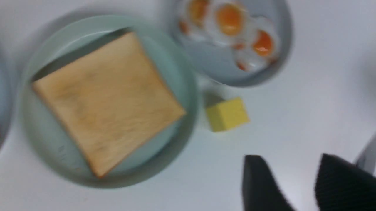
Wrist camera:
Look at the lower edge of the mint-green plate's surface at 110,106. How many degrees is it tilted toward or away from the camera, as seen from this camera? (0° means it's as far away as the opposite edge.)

7° toward the camera.

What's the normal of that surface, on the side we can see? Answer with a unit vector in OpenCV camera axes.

x=0.39, y=-0.12, z=-0.91

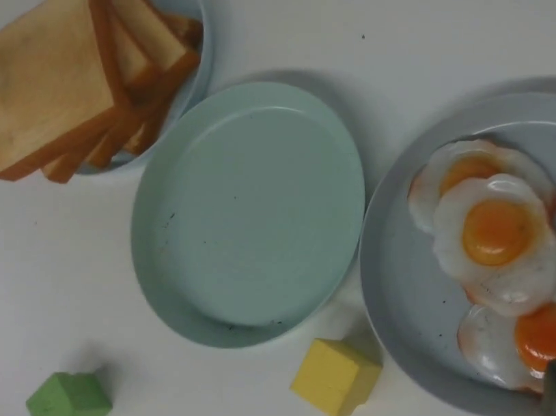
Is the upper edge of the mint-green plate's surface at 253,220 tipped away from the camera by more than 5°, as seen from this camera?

Yes.

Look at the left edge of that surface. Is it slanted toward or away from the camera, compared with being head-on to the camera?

Away from the camera.

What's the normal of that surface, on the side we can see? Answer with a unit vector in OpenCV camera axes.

x=-0.52, y=-0.23, z=-0.82

